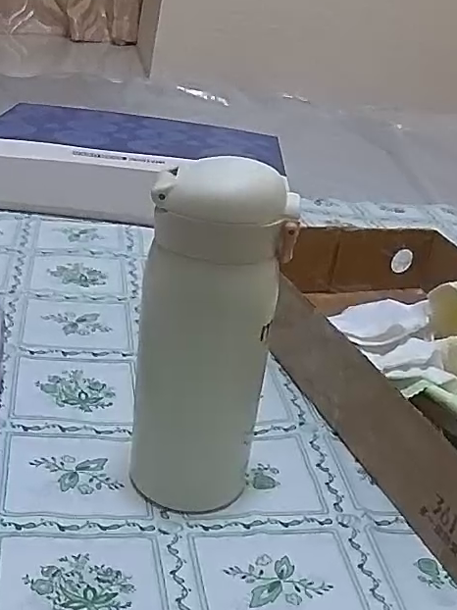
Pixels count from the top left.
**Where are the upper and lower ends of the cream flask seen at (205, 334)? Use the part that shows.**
(228, 155) and (183, 513)

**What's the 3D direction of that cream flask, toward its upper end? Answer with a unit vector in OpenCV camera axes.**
[0.13, -0.92, -0.38]

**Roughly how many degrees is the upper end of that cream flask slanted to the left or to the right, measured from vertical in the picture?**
right by 7°

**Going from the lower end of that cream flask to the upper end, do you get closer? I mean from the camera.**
yes

